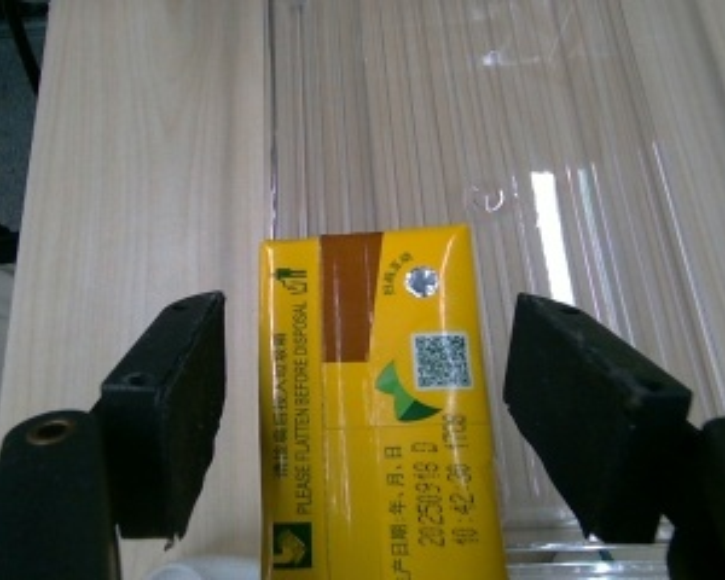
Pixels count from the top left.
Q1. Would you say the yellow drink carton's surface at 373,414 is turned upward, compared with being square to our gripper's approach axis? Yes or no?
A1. Yes.

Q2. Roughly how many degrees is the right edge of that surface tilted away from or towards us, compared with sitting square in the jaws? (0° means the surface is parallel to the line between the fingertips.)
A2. 6° towards us.

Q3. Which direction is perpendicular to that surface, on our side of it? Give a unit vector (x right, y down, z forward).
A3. (-0.01, -0.31, -0.95)

